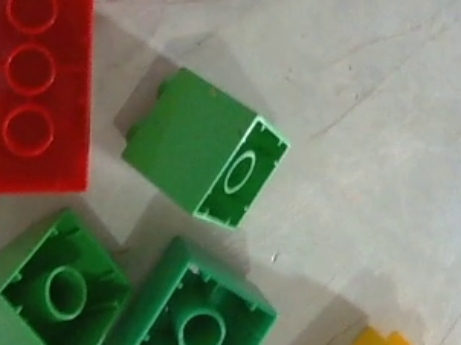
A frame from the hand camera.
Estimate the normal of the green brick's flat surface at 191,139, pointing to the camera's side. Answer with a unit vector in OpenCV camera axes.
x=-0.37, y=-0.19, z=-0.91

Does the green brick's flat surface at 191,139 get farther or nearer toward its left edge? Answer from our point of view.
farther

